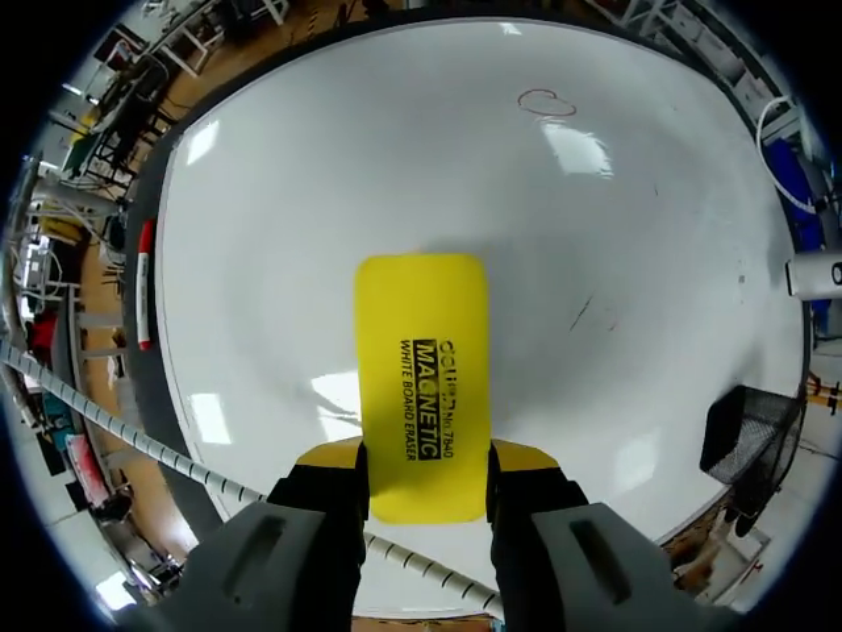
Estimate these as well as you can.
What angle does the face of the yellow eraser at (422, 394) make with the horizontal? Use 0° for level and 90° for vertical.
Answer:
8°.
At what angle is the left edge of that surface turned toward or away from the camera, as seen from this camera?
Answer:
1° toward the camera.
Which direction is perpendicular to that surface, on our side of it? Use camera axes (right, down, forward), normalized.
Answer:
[0.01, -0.10, -0.99]
